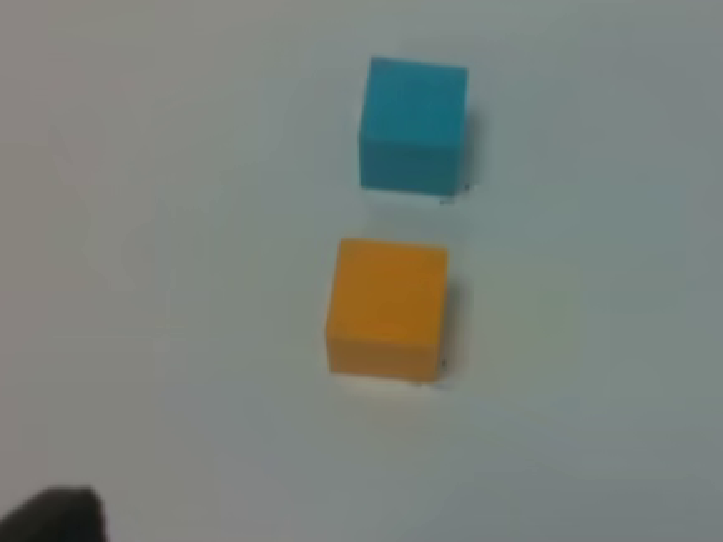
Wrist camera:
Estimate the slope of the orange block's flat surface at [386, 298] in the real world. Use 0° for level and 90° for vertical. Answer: 2 degrees
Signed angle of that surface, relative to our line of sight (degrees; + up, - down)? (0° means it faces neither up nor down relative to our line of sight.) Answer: 26
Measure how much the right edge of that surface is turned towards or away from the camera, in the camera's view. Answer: Towards by 1 degree
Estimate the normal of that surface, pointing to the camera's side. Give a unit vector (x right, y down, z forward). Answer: x=-0.04, y=-0.47, z=-0.88
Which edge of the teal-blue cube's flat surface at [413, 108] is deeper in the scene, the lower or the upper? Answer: Upper
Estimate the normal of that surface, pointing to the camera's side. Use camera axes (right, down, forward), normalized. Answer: x=-0.03, y=-0.48, z=-0.88
